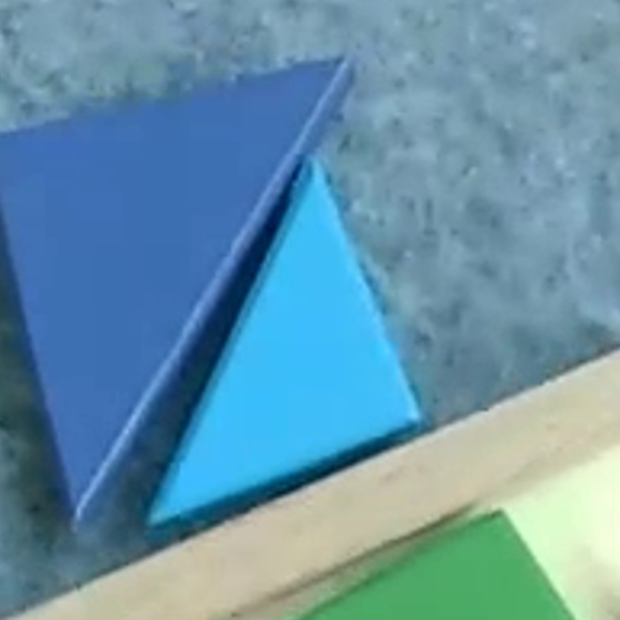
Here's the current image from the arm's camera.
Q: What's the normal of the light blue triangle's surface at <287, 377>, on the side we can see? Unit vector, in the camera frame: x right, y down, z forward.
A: x=0.12, y=-0.26, z=-0.96
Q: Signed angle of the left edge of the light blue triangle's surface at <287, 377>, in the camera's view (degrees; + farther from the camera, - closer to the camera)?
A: -6
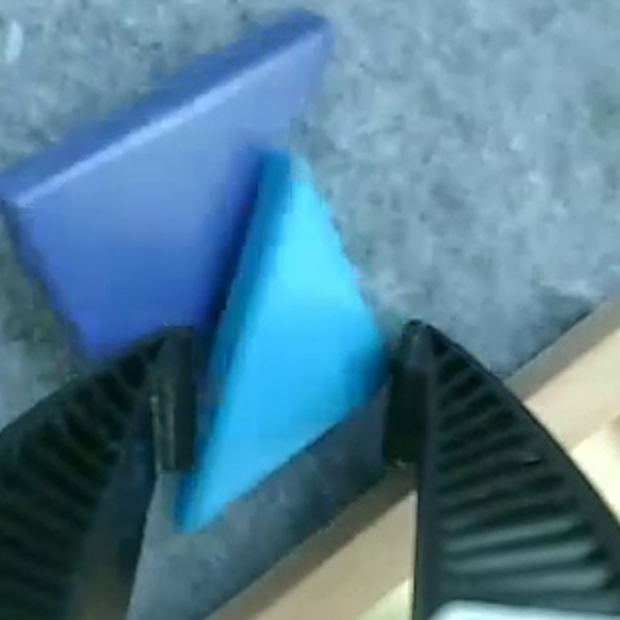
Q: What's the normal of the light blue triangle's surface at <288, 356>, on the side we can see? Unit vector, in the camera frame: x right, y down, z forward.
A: x=0.45, y=0.28, z=-0.85
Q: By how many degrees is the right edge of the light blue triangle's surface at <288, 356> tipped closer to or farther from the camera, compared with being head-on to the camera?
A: farther by 27°
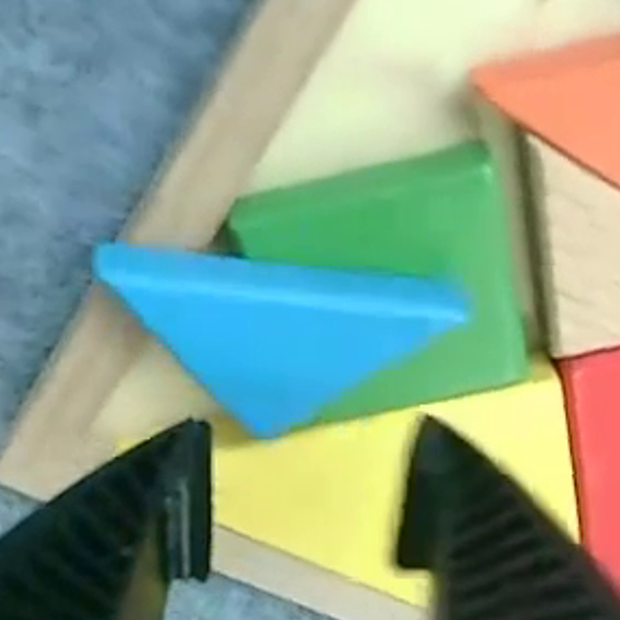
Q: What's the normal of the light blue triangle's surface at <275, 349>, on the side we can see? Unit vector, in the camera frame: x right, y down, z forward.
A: x=0.05, y=0.63, z=-0.78
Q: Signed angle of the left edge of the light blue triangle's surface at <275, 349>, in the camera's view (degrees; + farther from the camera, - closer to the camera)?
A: -2
